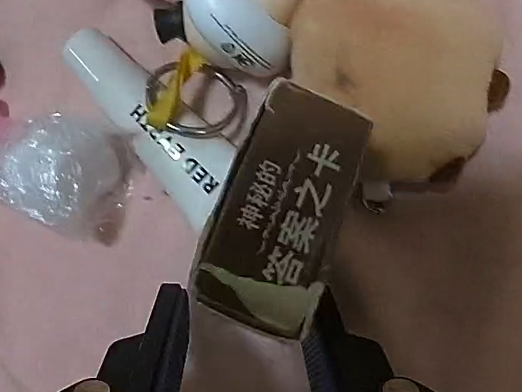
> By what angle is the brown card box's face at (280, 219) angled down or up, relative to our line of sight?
3 degrees up
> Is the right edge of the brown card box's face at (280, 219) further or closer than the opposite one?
further
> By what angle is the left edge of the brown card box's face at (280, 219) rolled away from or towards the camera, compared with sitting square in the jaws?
3 degrees towards
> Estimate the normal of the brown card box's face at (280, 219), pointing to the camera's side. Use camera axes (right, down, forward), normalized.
(0.10, -0.11, -0.99)
